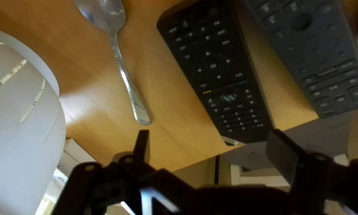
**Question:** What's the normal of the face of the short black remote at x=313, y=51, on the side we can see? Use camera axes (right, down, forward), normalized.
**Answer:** x=-0.17, y=0.75, z=-0.64

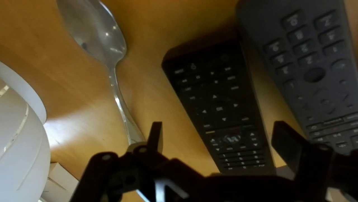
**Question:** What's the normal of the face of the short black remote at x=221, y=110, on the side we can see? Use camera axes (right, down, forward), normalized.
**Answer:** x=-0.17, y=0.66, z=-0.73

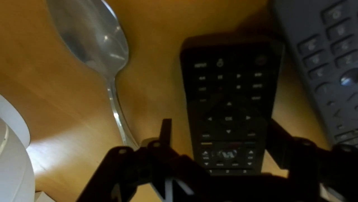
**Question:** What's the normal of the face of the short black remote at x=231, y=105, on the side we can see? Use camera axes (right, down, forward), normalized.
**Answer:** x=-0.10, y=0.59, z=-0.80

